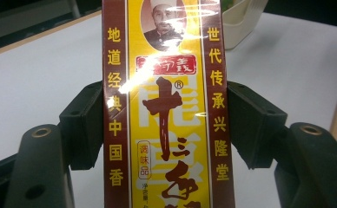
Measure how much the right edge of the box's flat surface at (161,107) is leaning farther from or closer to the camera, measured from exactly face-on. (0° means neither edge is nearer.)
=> farther from the camera by 5 deg
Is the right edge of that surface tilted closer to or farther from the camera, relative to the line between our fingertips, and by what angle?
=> farther from the camera by 2 deg
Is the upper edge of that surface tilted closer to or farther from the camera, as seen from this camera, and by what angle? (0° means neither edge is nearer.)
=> farther from the camera by 5 deg
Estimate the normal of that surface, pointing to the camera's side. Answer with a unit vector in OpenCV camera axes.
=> x=0.12, y=-0.11, z=-0.99
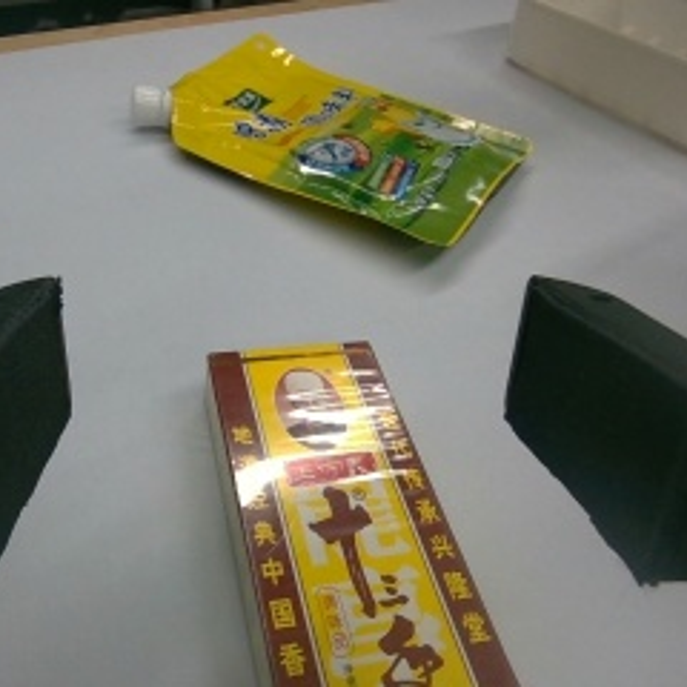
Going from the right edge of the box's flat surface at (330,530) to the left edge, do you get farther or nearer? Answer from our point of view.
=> nearer
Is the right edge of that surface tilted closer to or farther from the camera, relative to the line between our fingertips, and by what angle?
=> farther from the camera by 6 deg
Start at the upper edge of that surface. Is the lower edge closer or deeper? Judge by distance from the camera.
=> closer
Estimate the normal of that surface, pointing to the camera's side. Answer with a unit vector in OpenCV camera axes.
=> x=0.20, y=-0.69, z=-0.69
